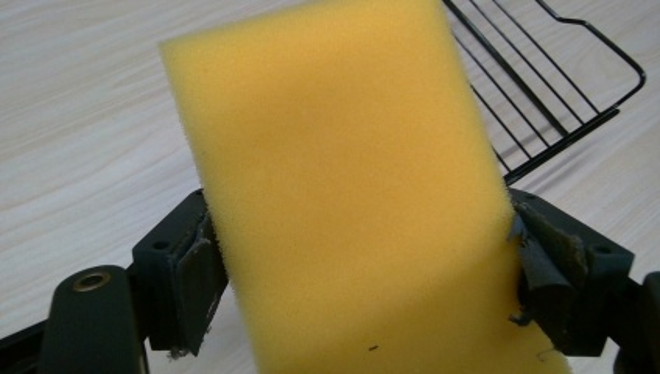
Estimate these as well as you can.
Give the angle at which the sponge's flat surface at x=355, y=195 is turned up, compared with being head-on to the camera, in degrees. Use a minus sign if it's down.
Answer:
3
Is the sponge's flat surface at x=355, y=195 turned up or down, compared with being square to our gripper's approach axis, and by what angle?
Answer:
up by 22 deg
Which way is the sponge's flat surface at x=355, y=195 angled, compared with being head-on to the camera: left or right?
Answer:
right
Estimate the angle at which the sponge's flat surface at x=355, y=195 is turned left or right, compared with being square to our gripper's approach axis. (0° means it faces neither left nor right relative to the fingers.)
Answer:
right by 6 deg
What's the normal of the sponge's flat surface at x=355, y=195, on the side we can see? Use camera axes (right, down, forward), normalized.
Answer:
[0.09, -0.08, -0.99]
